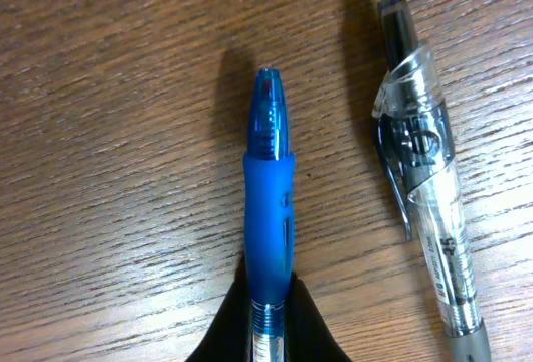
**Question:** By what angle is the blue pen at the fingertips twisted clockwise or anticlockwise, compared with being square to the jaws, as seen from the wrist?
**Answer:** 0 degrees.

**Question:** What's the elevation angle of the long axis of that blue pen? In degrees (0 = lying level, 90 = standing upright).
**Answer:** 8 degrees.

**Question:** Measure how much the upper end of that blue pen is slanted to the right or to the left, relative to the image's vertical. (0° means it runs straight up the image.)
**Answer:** 0 degrees.

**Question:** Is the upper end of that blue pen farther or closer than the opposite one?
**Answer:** Closer.

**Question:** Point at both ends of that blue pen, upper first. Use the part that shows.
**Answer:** (269, 68) and (268, 361)

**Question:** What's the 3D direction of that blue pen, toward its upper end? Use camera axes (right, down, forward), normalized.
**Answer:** x=0.00, y=-0.95, z=-0.32

